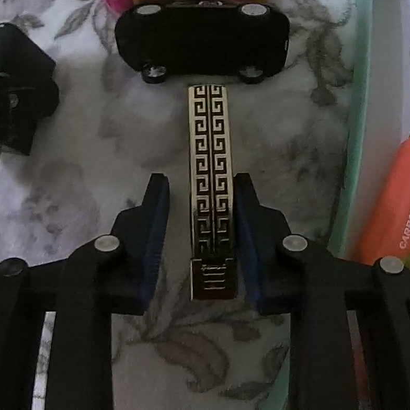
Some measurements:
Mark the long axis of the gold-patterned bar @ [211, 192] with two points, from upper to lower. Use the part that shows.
[205, 84] and [216, 299]
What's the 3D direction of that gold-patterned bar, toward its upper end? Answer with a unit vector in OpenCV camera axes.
x=-0.05, y=-1.00, z=0.07
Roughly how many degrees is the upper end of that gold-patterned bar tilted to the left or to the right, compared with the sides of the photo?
3° left
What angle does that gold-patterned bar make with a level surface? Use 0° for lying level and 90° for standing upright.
2°
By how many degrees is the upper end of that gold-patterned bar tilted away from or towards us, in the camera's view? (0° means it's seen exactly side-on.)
7° away
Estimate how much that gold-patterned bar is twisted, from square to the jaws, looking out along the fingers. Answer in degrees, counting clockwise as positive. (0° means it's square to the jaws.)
-3
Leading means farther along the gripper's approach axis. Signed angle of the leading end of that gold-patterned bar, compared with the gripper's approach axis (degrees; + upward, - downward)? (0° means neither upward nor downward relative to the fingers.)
52
